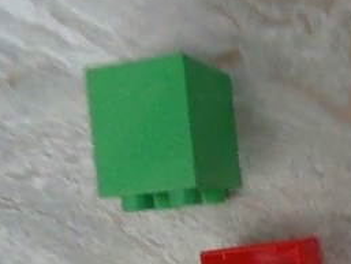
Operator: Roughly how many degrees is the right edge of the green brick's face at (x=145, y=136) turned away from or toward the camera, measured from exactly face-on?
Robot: toward by 32 deg
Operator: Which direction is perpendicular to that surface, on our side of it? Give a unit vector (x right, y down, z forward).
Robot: (-0.49, -0.10, -0.87)
